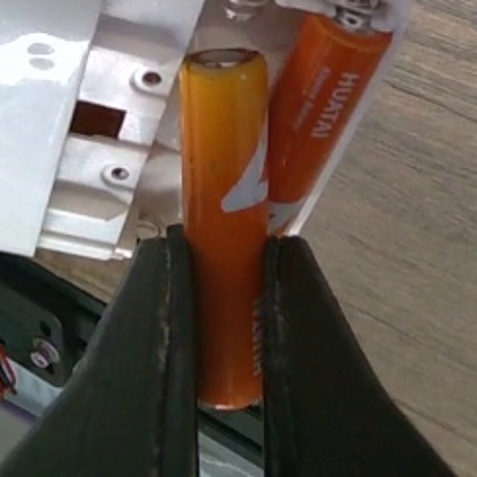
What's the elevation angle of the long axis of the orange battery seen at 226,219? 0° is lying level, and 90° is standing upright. 19 degrees
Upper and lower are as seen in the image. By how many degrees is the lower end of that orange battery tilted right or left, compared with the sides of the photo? right by 2 degrees
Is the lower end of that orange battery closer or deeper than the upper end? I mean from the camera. deeper
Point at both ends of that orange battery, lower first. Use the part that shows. 232,407 and 220,49
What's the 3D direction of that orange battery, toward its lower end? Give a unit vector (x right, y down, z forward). [0.03, 0.88, 0.47]
